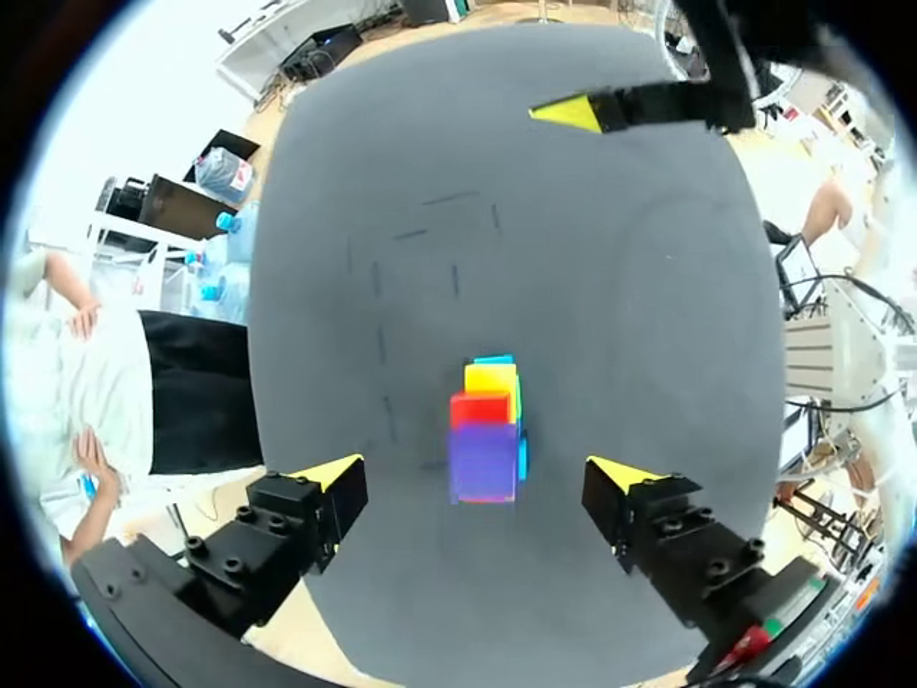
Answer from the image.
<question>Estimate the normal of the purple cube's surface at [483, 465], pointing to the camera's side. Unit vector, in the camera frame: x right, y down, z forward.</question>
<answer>(-0.20, -0.02, -0.98)</answer>
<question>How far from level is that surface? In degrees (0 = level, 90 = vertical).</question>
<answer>1°.</answer>
